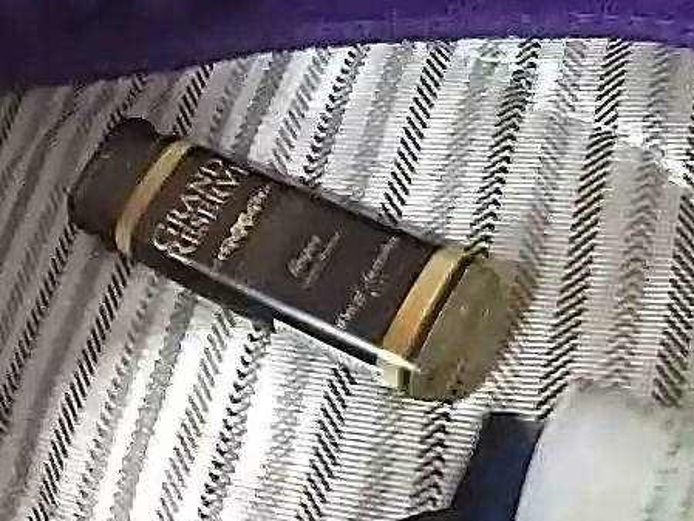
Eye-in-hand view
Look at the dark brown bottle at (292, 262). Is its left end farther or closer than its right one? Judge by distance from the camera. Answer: farther
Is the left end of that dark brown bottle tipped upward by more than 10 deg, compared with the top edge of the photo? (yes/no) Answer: yes
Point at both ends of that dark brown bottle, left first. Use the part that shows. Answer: (82, 162) and (507, 353)
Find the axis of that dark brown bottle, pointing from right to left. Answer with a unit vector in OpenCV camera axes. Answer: (-0.81, -0.33, 0.49)
